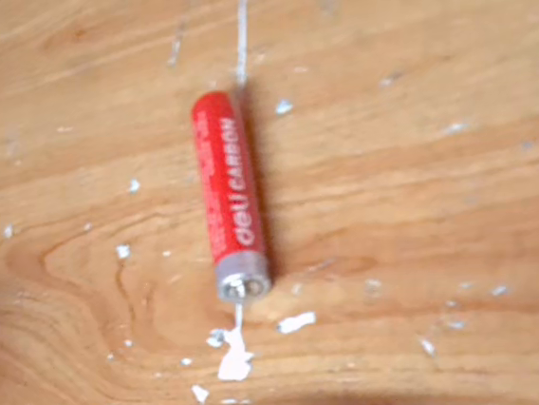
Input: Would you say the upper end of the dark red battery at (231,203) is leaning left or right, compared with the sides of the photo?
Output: Left.
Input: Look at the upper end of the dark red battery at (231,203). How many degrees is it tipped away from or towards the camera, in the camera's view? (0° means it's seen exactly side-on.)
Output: 34 degrees away.
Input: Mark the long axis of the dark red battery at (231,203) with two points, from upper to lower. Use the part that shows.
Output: (213,91) and (247,302)
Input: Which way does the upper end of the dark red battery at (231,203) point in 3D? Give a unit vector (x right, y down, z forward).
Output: x=-0.17, y=-0.82, z=0.54
